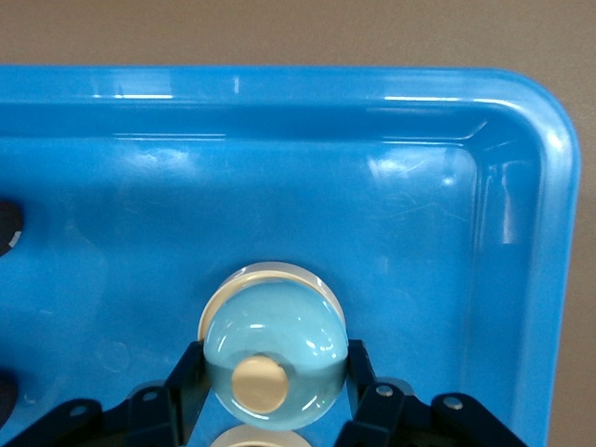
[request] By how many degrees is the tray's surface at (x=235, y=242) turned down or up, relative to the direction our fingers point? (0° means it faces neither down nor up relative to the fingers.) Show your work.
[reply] Normal (right, down, forward): x=-0.07, y=0.14, z=-0.99
Fingers: x=0.00, y=-0.11, z=0.99
Result: 2° down
